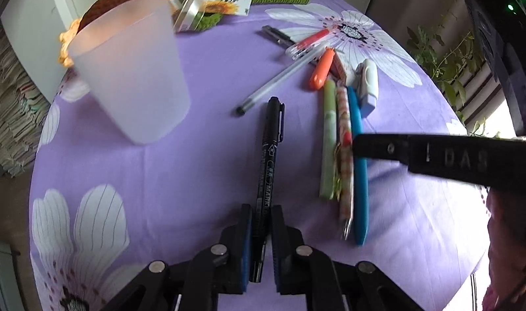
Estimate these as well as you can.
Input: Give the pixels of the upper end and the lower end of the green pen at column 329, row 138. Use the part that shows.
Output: column 329, row 77 and column 326, row 199
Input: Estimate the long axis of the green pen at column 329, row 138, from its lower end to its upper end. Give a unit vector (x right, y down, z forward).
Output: (0.20, -0.87, 0.45)
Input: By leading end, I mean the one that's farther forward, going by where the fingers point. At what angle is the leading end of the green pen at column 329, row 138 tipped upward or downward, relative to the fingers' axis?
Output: up by 49 degrees
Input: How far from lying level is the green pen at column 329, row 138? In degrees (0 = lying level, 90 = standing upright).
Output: 0 degrees
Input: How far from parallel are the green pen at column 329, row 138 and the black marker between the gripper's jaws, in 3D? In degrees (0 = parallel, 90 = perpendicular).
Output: 5 degrees
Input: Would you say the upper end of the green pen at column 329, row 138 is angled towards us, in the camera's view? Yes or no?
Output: no
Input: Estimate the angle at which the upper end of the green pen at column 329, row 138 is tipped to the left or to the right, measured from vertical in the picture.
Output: right by 2 degrees
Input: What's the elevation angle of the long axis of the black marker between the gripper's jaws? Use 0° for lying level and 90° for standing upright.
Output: 2 degrees
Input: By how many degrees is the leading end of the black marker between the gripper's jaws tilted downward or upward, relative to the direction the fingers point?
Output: up by 51 degrees
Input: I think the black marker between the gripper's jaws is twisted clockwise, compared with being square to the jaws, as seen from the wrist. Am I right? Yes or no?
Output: yes
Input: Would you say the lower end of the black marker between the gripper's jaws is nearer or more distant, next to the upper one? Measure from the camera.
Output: nearer
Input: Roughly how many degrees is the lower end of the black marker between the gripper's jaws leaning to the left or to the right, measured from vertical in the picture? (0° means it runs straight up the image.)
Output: left by 7 degrees
